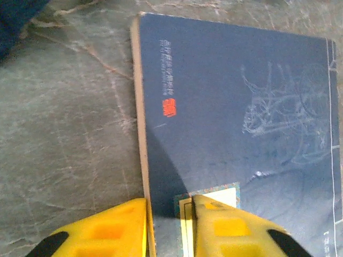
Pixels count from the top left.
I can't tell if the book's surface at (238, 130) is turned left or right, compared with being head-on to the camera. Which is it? right
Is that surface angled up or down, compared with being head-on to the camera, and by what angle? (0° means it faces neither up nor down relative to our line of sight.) down by 2 degrees
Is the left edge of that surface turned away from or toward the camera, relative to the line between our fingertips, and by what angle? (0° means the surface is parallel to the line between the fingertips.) toward by 25 degrees
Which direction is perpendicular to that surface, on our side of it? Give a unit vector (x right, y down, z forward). x=0.41, y=0.02, z=-0.91
